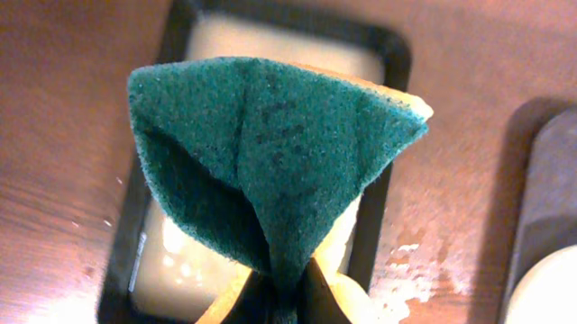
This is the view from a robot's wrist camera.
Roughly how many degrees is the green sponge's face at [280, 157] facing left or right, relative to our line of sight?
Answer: 4° left.
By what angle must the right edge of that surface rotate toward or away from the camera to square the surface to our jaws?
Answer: Turn it 3° away from the camera.
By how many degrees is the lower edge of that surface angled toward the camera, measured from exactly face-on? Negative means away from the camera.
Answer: 2
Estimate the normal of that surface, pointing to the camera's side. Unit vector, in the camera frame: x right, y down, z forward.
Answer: [-0.05, -0.03, -1.00]
